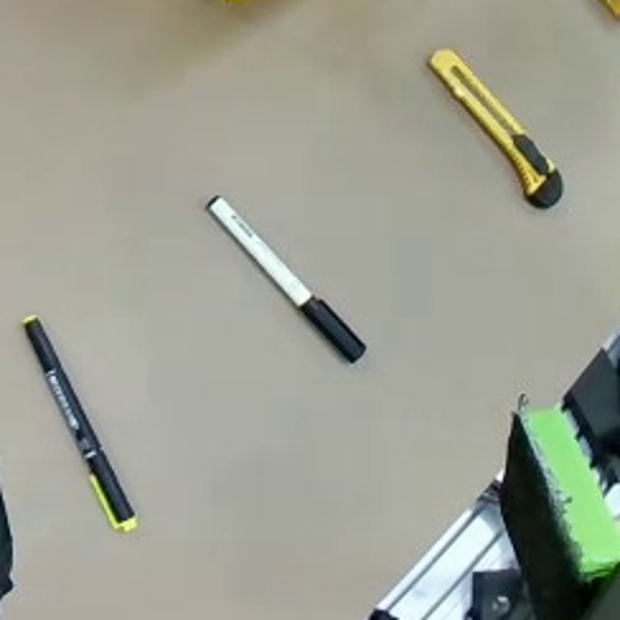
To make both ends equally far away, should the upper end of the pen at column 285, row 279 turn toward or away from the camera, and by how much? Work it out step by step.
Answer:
Ends: upper column 210, row 200; lower column 359, row 357
Axis, lower to upper (right, down, forward): [-0.69, -0.72, -0.05]
Result: Turn it 1° away from the camera.
